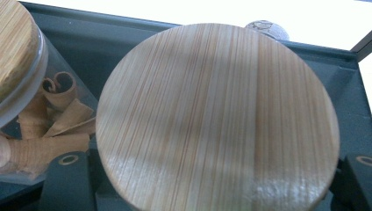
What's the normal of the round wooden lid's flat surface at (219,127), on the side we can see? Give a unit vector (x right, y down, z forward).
(-0.02, -0.42, -0.91)
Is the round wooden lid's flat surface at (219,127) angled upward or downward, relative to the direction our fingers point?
Up
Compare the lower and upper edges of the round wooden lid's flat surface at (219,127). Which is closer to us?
Lower
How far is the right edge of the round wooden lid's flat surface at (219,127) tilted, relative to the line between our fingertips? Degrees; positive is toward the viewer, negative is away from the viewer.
2
